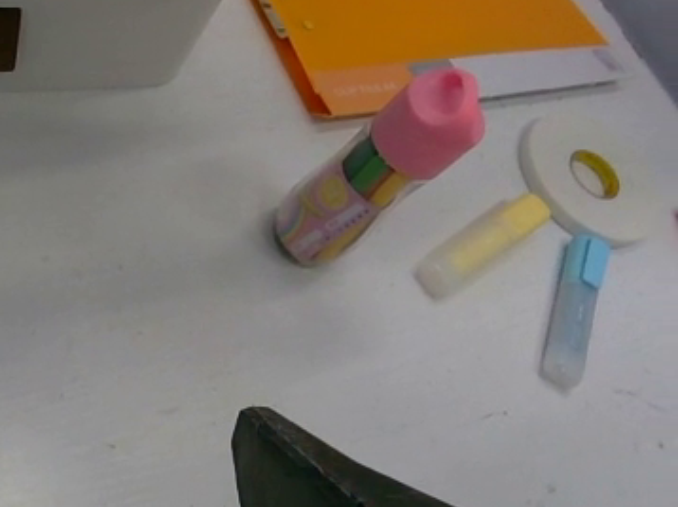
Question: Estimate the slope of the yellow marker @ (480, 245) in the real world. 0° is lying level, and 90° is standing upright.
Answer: 7°

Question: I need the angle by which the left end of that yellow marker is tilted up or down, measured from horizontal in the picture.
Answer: 35° down

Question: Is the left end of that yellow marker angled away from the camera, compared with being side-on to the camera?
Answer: No

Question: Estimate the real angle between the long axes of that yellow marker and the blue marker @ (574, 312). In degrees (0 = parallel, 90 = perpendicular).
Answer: 27°

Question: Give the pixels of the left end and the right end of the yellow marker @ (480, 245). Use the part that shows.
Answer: (422, 286) and (542, 201)

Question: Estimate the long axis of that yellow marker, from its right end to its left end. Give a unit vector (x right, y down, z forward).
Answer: (-0.65, 0.44, -0.62)

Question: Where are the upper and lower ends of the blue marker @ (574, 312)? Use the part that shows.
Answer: (593, 235) and (556, 387)

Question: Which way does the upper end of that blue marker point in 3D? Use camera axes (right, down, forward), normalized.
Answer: (0.29, -0.72, 0.63)

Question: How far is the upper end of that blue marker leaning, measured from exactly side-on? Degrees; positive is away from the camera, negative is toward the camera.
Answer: 39

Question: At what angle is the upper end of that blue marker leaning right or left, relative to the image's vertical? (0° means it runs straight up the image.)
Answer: 14° right

